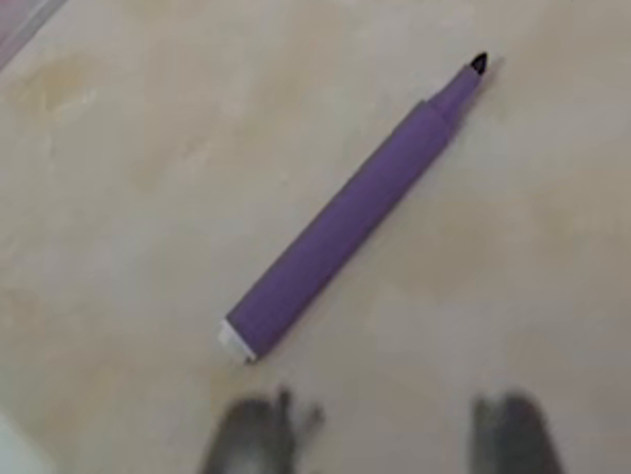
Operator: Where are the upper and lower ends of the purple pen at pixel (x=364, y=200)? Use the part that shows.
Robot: (x=490, y=59) and (x=231, y=350)
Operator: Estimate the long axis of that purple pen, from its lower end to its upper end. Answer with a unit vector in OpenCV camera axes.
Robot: (0.71, -0.70, 0.06)
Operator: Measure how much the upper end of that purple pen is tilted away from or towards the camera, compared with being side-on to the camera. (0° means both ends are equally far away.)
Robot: Away from the camera by 6°
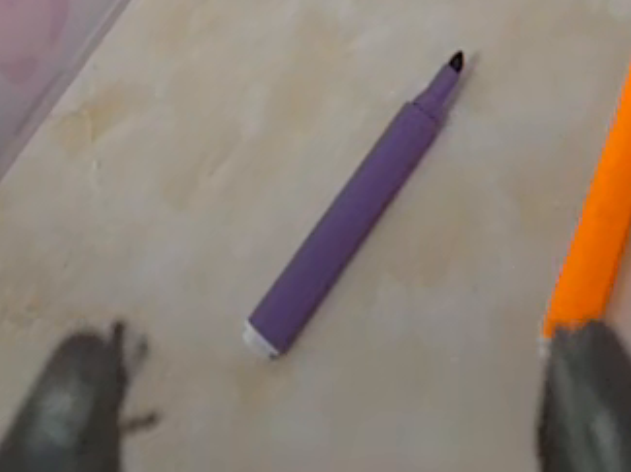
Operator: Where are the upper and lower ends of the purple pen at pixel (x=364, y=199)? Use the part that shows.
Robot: (x=465, y=56) and (x=256, y=351)
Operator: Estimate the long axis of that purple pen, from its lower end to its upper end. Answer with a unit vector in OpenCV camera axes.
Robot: (0.64, -0.77, -0.01)
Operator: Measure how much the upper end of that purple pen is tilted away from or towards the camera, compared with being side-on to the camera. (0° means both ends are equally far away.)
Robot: Away from the camera by 2°
